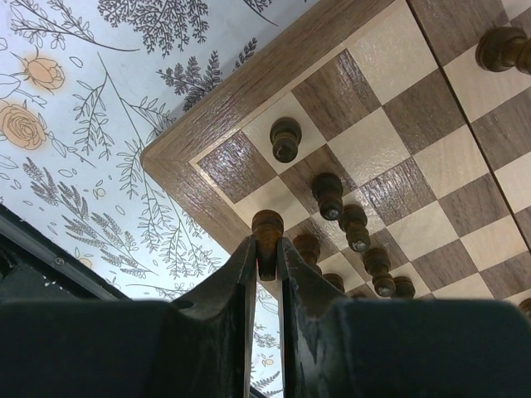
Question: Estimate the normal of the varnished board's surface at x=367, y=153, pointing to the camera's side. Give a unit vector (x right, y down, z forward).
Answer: [-0.07, 0.49, -0.87]

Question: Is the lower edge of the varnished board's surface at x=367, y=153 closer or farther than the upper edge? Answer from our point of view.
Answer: farther

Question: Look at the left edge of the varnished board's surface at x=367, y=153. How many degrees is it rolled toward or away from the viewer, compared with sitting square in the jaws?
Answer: 3 degrees away from the viewer

